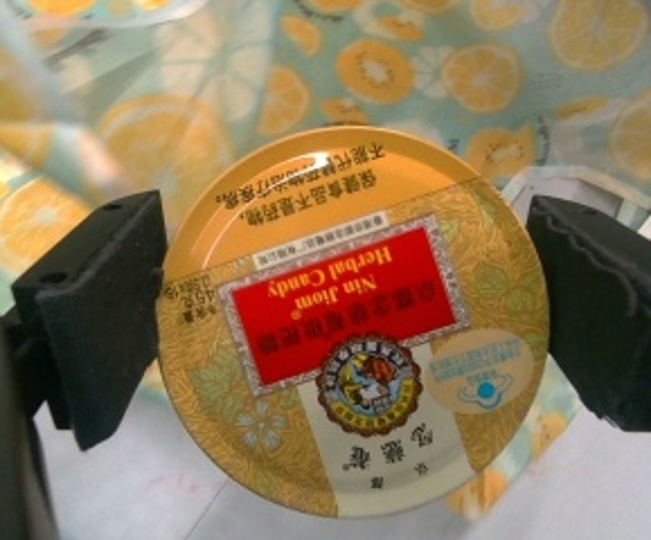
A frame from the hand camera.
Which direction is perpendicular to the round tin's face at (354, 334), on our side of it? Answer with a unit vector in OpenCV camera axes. (0.01, 0.04, -1.00)
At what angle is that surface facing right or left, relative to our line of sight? 4° right.
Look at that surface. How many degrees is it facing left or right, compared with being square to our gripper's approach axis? 1° left.
